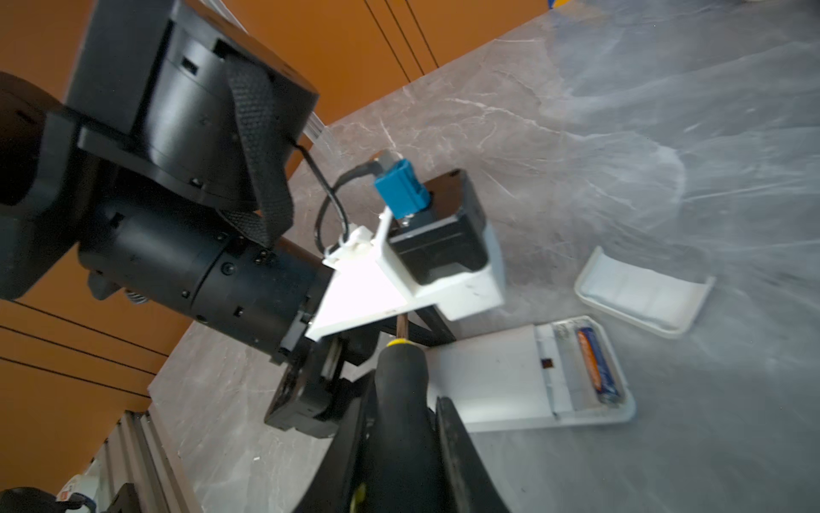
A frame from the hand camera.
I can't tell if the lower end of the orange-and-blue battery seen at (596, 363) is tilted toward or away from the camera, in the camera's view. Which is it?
Toward
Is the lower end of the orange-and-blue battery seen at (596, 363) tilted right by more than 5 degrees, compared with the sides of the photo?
Yes
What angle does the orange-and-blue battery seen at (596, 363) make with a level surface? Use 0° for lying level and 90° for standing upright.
4 degrees
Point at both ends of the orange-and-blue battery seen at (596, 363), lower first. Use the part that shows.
(611, 402) and (582, 327)
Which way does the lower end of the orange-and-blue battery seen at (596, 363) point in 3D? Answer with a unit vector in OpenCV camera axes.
(0.02, 0.81, -0.59)
